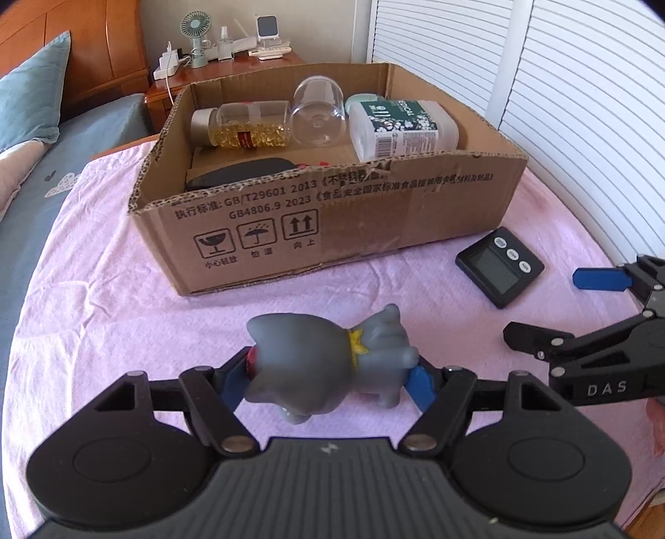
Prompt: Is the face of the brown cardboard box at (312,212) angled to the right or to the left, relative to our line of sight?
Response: Right.

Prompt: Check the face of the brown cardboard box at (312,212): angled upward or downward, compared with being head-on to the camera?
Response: Down.

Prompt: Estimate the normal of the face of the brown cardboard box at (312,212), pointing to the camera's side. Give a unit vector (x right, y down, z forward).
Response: [0.28, 0.75, -0.60]

